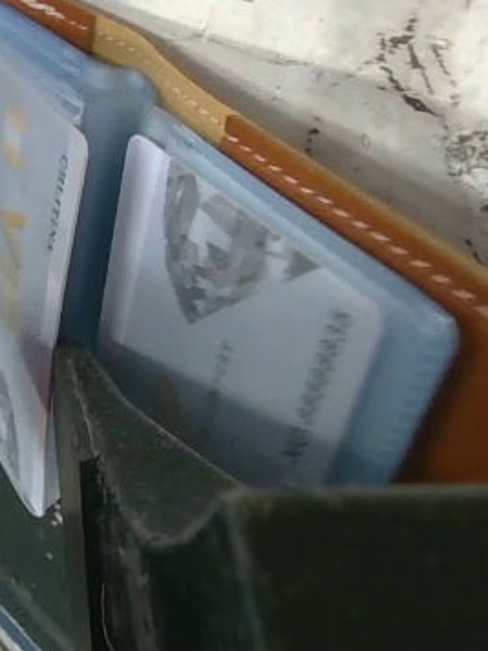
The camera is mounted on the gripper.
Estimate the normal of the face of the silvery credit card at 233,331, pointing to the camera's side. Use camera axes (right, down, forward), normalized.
(-0.66, 0.22, -0.72)
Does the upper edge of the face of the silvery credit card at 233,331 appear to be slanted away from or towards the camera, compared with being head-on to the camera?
Towards.
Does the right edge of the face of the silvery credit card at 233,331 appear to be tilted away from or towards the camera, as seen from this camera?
Towards.
